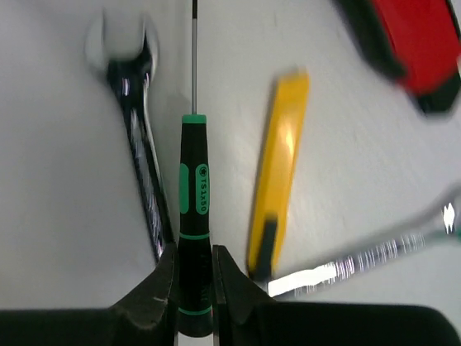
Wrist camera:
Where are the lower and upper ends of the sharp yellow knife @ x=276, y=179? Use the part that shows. x=258, y=281 and x=295, y=71
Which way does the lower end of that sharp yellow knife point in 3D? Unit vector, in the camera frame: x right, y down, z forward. x=-0.13, y=0.97, z=0.19
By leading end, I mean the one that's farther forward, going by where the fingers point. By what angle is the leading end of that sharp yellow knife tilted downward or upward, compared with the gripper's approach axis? 58° upward
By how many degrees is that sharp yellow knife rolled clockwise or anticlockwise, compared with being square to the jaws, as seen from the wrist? 8° clockwise
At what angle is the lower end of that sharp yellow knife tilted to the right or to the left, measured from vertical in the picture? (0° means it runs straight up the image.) 10° to the left
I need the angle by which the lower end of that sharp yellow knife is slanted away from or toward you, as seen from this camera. 12° away from me
